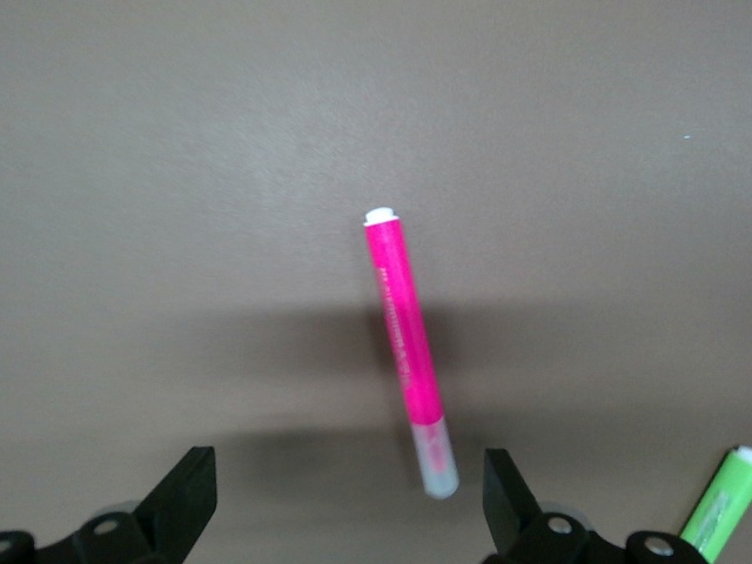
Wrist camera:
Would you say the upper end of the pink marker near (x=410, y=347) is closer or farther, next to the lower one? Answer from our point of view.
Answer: Closer.
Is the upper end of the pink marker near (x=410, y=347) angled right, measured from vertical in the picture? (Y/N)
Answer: N
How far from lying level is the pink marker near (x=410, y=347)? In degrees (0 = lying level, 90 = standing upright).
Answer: 2°.
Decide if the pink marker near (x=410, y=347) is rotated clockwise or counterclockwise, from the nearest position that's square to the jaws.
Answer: Counterclockwise.
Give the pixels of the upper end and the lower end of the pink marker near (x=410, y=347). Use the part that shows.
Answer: (x=379, y=208) and (x=444, y=498)
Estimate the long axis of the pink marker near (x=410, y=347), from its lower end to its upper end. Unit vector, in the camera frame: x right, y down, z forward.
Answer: (-0.22, -0.97, -0.12)
